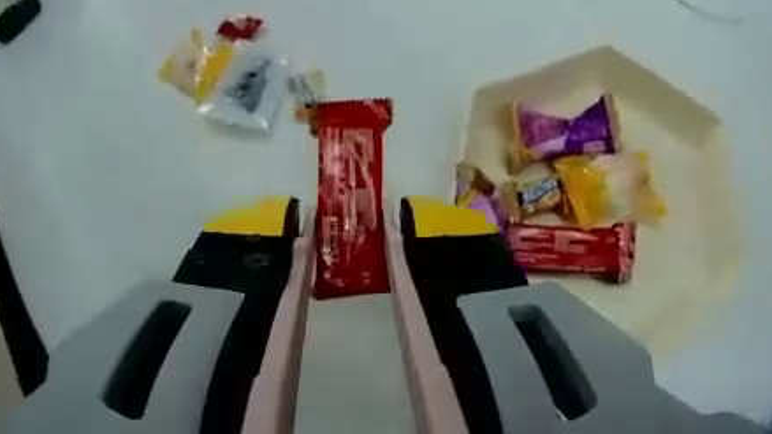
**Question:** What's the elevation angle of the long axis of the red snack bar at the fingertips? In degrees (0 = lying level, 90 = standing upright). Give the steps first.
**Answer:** Ends: upper (349, 99); lower (351, 298)
Axis, lower to upper (right, down, forward): x=-0.06, y=-0.96, z=0.28
Up: x=-0.05, y=-0.29, z=-0.96
Result: 1°

